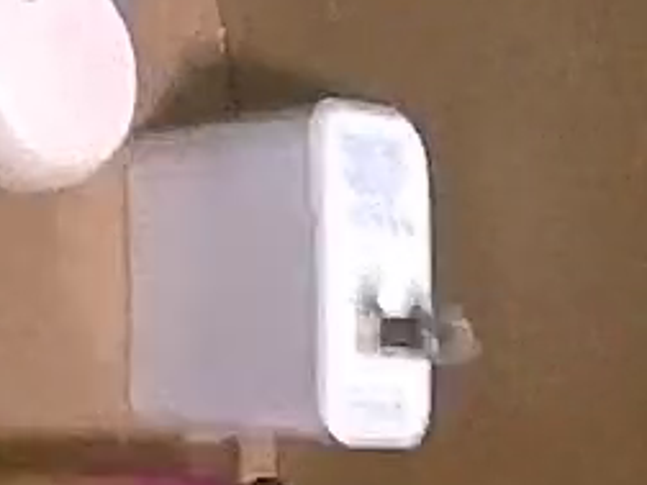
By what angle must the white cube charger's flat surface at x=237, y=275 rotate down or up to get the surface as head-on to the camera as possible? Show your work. Normal (right, down, forward): x=-0.70, y=-0.04, z=-0.72
Result: Turn it 2° down.
